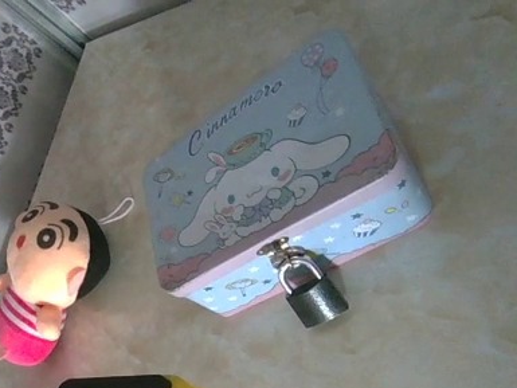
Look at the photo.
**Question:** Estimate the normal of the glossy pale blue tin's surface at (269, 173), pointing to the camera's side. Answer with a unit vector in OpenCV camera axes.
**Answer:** x=-0.52, y=-0.43, z=-0.74

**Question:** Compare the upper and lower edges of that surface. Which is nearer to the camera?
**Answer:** Lower

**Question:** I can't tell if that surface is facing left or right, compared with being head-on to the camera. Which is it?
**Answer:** Left

